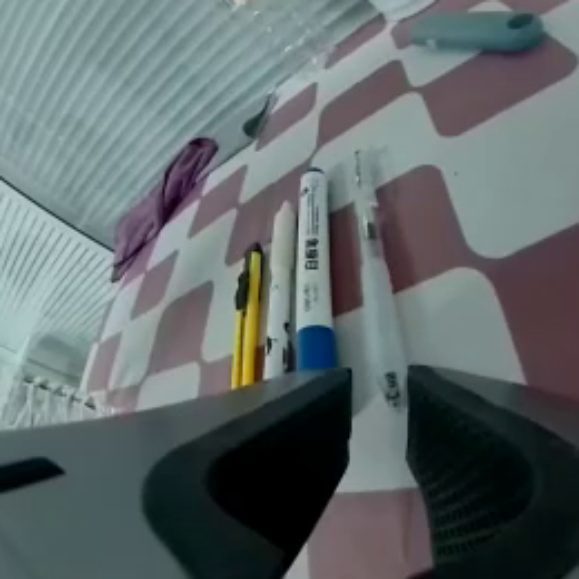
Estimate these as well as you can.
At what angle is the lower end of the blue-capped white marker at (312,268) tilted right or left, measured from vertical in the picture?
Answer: 0 deg
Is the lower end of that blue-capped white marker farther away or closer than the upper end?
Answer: Closer
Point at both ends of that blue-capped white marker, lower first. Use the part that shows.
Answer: (314,371) and (313,170)
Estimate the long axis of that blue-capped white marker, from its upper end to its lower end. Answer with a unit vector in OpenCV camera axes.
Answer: [-0.03, 0.86, -0.51]
